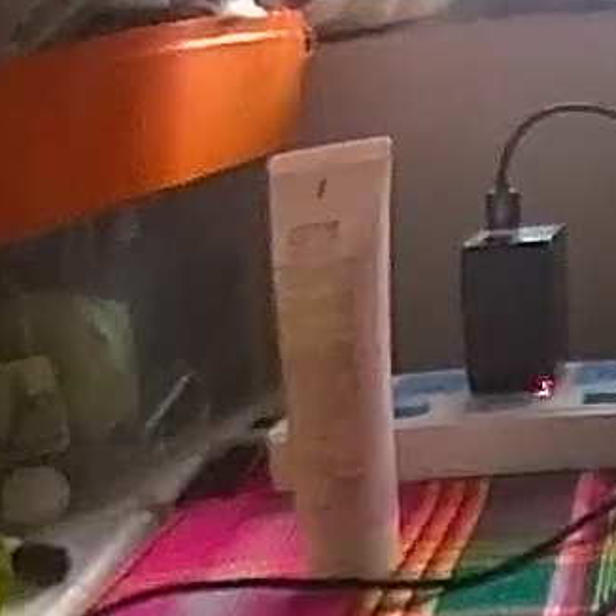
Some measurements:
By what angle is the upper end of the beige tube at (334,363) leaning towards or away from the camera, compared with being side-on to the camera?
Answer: 8° towards
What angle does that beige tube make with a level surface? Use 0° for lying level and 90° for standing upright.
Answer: 84°
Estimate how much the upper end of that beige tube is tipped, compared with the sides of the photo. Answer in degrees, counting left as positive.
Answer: 4
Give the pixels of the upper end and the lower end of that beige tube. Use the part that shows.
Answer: (324,145) and (359,582)
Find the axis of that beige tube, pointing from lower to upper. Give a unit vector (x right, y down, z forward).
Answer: [-0.14, -0.99, -0.09]
